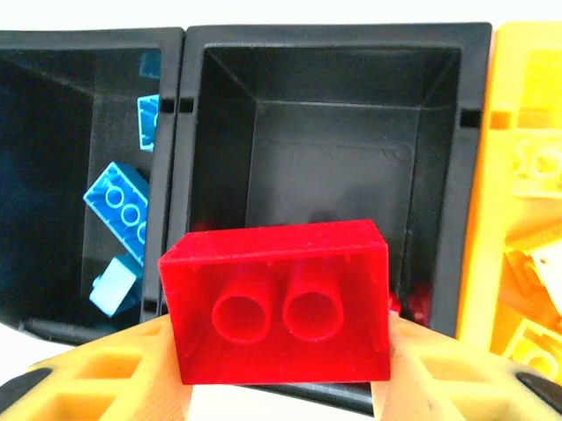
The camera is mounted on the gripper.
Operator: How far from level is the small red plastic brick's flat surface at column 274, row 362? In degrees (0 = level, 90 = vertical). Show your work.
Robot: Normal (right, down, forward): x=-0.07, y=0.17, z=-0.98
Up: x=-0.21, y=-0.01, z=-0.98
Result: 13°.
